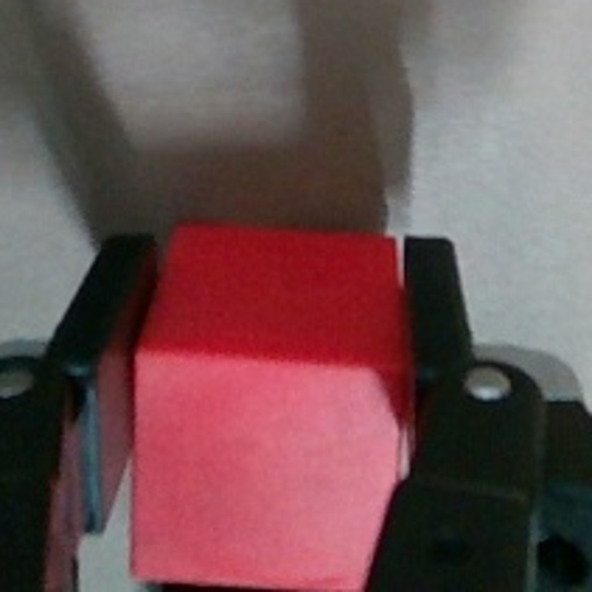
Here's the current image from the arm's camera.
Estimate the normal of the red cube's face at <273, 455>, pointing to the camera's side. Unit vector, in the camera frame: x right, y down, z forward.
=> (-0.07, 0.50, -0.87)
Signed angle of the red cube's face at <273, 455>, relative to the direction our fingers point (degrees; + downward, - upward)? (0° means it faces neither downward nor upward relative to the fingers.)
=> 6
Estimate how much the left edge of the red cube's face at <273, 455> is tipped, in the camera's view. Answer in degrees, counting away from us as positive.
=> 6
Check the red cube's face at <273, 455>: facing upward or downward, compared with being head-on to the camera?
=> Down.
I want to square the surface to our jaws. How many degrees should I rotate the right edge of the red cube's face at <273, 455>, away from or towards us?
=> Turn it 2° away from us.
